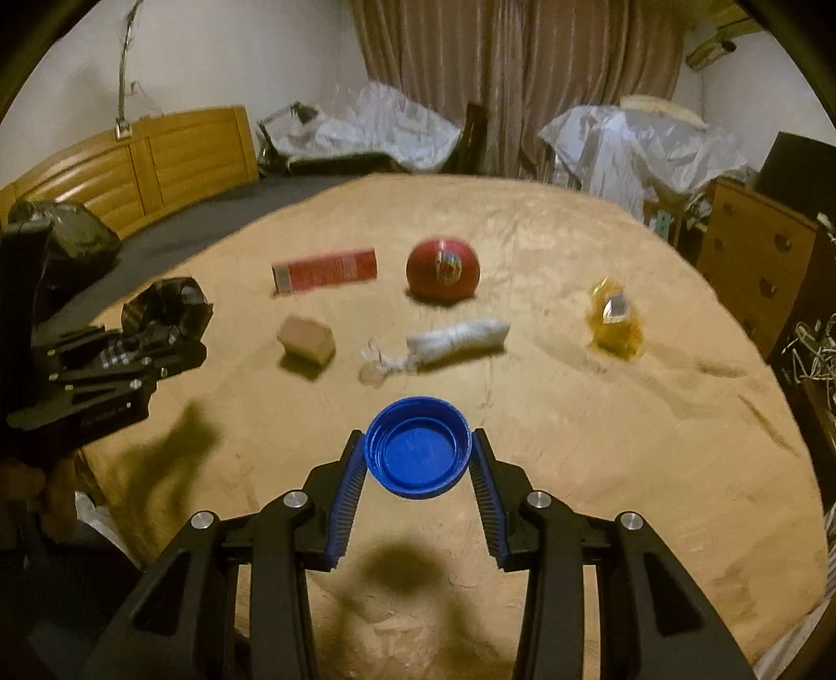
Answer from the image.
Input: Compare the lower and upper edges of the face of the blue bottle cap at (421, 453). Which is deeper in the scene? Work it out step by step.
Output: Normal (right, down, forward): (-0.03, -0.75, -0.66)
Result: The upper edge.
